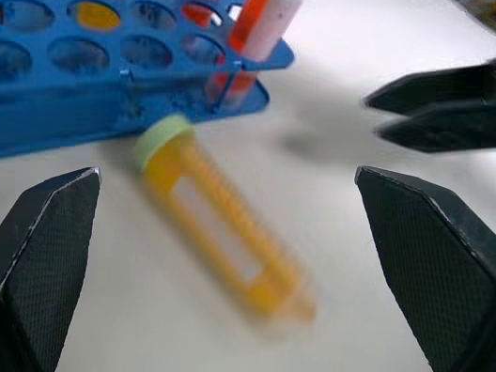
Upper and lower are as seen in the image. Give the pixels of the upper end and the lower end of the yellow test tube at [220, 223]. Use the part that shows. [145, 131] and [304, 326]
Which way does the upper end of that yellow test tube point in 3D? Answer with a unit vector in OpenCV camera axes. (-0.65, -0.75, 0.10)
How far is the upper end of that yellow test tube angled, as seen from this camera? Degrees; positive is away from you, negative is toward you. 5
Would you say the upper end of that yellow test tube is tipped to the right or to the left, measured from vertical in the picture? Left.
